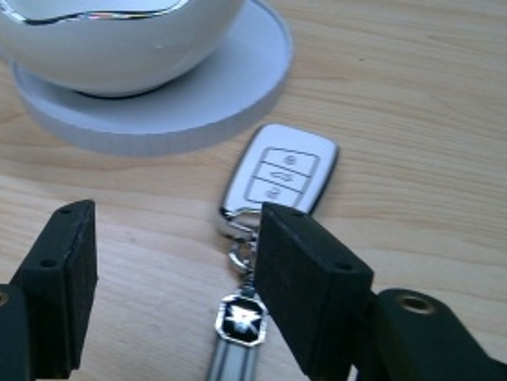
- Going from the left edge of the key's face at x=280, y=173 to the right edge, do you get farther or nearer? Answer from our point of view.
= Farther.
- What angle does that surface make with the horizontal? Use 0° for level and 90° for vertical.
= 3 deg.
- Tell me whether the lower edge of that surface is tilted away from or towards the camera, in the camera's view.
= Towards.
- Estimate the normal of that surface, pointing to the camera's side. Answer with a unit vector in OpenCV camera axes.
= [0.21, -0.62, -0.76]
